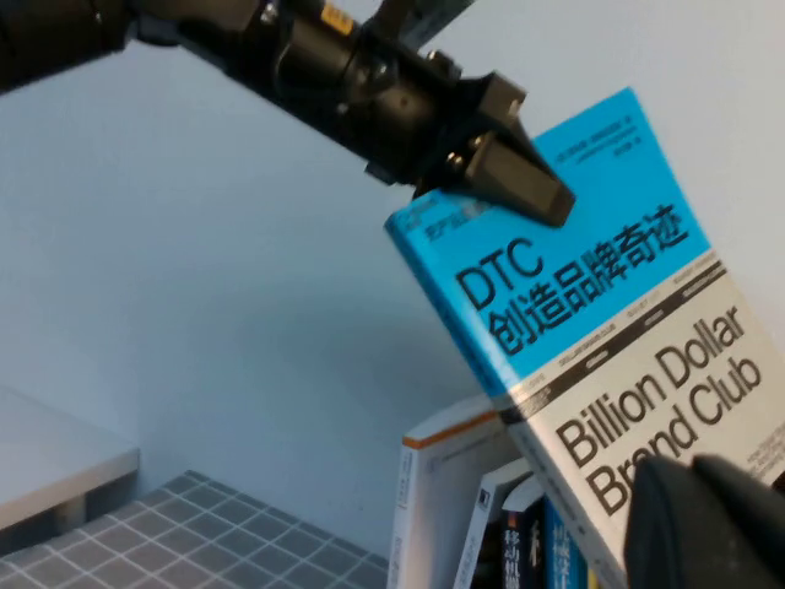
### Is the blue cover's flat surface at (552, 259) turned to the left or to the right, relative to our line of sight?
Right

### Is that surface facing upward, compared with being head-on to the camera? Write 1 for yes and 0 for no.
1

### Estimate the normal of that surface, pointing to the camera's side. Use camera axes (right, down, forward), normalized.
[0.45, -0.22, -0.87]

